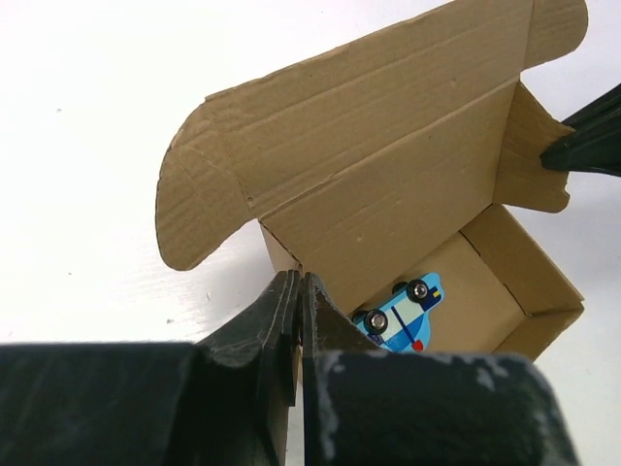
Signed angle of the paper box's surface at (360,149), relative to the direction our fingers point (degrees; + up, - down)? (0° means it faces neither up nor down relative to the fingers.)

13

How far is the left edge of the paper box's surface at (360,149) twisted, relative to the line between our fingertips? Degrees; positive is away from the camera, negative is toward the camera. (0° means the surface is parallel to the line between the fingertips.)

-37

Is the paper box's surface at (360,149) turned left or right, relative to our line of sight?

Right.

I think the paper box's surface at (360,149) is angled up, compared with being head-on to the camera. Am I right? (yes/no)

No.

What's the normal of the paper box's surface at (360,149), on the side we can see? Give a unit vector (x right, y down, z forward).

[0.58, 0.49, -0.65]

